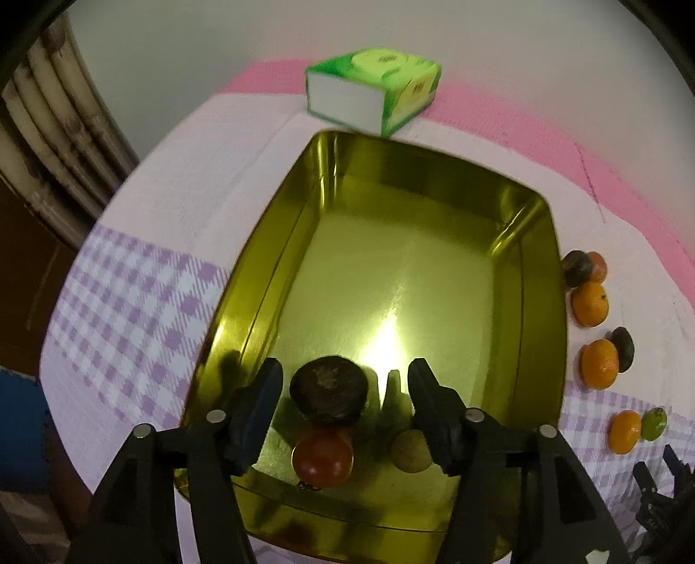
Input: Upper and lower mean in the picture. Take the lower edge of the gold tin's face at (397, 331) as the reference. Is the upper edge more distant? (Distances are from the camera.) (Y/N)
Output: Y
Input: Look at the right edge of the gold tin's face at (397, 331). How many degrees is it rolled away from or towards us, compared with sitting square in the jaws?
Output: 0°.
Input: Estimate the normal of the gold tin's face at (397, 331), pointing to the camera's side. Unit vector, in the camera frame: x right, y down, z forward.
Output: x=0.03, y=-0.40, z=-0.92
